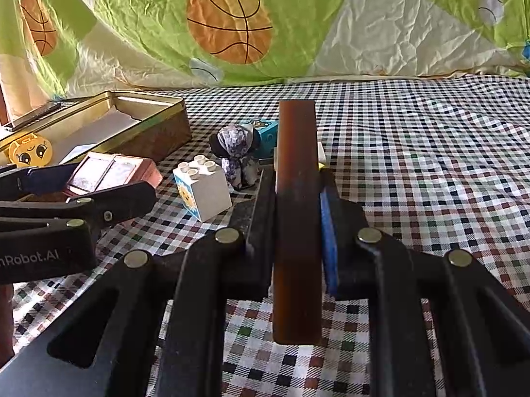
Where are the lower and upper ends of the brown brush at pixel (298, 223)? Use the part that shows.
(298, 344) and (298, 100)
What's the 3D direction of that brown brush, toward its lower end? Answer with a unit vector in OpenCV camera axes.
(-0.05, 0.94, -0.33)
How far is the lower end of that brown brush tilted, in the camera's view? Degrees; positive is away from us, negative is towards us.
-18
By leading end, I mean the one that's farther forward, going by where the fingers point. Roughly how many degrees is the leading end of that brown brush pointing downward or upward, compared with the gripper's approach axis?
37 degrees upward
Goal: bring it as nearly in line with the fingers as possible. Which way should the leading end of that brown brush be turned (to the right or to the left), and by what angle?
0 degrees
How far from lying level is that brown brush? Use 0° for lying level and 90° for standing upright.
32 degrees
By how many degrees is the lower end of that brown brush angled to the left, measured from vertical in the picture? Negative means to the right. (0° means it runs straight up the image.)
0
